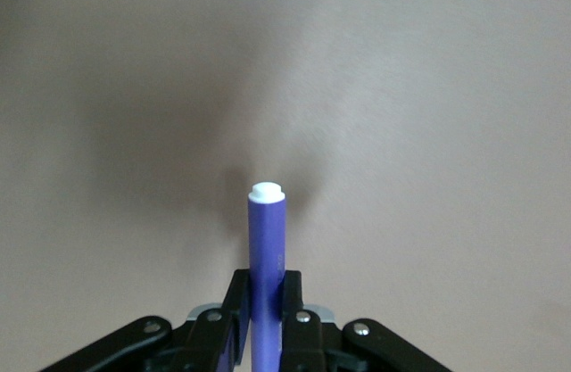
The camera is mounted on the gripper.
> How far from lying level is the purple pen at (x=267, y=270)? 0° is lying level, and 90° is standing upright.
2°.
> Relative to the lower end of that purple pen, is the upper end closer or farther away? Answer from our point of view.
Closer.
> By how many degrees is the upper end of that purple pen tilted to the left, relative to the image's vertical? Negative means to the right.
-1
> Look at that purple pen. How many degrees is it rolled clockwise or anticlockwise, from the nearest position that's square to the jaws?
Clockwise by 3°.
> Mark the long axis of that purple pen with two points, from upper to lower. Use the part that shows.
(x=268, y=182) and (x=265, y=371)
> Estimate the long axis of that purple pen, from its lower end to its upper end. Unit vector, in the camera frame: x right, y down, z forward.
(0.02, -0.97, -0.26)
